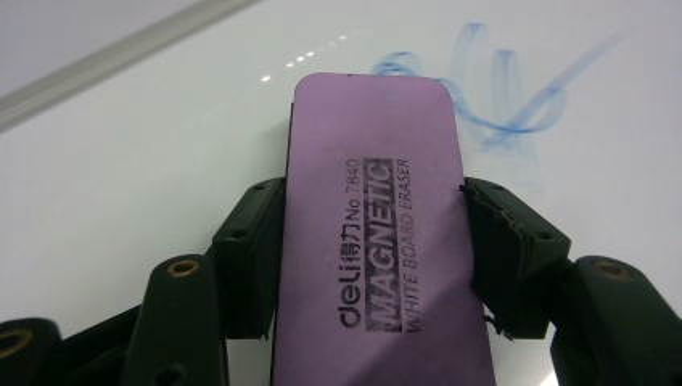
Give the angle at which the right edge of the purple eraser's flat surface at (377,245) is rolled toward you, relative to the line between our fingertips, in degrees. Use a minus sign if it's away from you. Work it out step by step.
Normal (right, down, forward): [0.04, -0.39, -0.92]
Line between the fingertips: [1.00, 0.00, 0.00]
Result: -3
